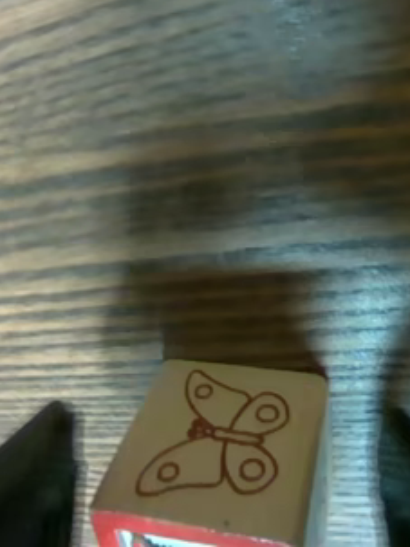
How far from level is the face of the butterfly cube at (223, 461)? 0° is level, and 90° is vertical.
90°
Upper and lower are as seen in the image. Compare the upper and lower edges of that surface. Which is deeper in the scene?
upper
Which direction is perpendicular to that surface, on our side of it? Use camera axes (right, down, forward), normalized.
x=-0.10, y=-0.83, z=-0.56
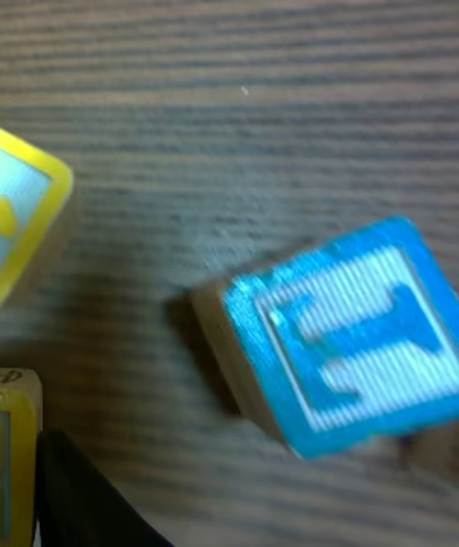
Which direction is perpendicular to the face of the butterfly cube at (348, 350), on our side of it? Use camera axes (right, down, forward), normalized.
x=0.19, y=-0.05, z=-0.98
